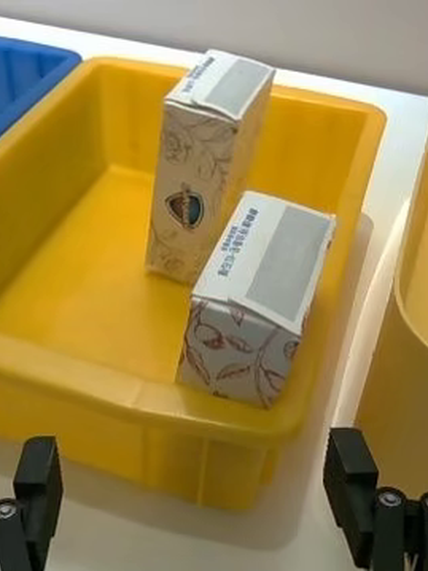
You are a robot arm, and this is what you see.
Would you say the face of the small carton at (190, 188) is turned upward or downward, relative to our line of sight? Down.
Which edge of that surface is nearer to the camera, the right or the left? Right.
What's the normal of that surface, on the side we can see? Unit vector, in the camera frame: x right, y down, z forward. (-0.26, 0.65, -0.72)
